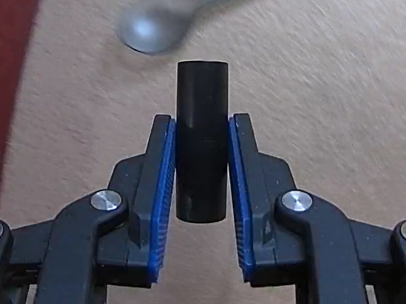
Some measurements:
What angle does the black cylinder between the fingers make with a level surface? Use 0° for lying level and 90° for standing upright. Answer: 13°
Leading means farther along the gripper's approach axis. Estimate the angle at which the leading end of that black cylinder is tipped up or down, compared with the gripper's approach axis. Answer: up by 66°
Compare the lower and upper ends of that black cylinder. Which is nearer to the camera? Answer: upper
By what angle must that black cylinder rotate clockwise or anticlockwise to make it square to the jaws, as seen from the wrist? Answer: 0°
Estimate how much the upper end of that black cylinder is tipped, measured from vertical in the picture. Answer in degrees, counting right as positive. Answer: 0
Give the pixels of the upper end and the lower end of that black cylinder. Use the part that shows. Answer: (202,60) and (201,223)
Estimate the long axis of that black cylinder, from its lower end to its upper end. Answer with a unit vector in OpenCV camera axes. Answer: x=0.01, y=-0.99, z=-0.17
